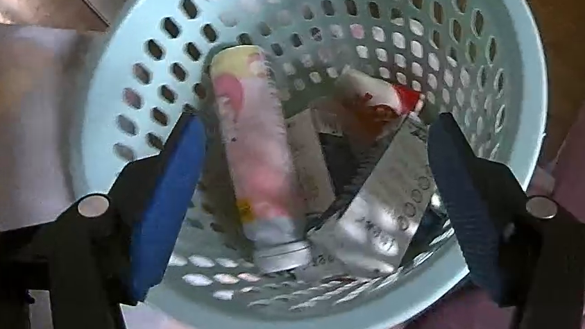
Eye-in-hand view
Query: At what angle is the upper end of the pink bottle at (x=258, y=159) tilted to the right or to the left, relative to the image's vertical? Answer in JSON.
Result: {"direction": "left", "degrees": 13}
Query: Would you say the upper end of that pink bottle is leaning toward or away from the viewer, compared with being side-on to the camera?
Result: away
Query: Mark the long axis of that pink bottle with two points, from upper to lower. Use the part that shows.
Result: (x=235, y=46) and (x=286, y=271)
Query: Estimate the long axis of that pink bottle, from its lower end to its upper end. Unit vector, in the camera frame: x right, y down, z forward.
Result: [-0.23, -0.97, 0.11]
